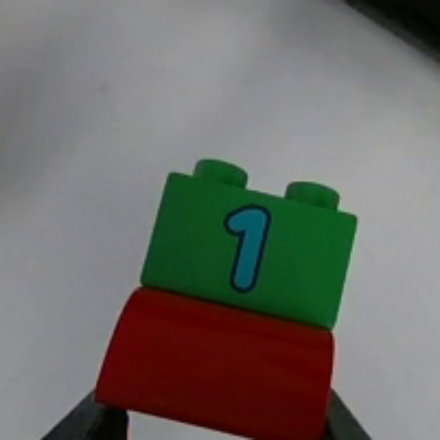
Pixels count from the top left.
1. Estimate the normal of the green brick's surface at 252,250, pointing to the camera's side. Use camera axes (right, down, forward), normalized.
[0.02, -0.30, -0.95]
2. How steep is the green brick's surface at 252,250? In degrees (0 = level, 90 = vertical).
33°
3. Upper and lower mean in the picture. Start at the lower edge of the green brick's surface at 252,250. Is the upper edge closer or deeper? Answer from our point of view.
deeper
